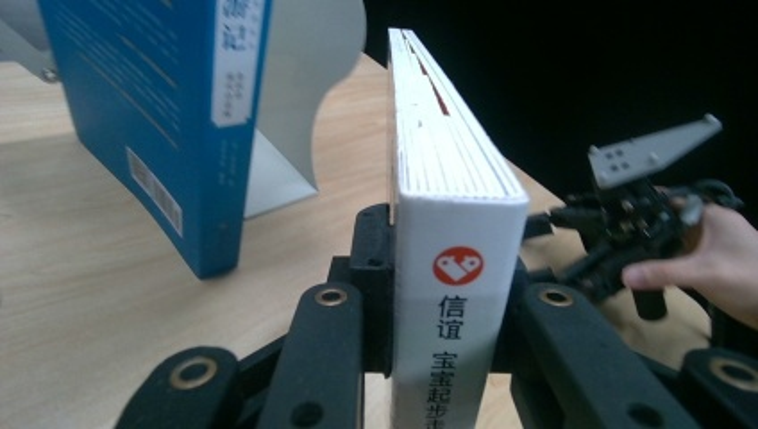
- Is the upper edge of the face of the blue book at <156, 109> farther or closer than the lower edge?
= closer
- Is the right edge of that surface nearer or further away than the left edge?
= nearer
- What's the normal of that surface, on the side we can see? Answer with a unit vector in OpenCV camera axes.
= [-0.61, 0.38, -0.69]
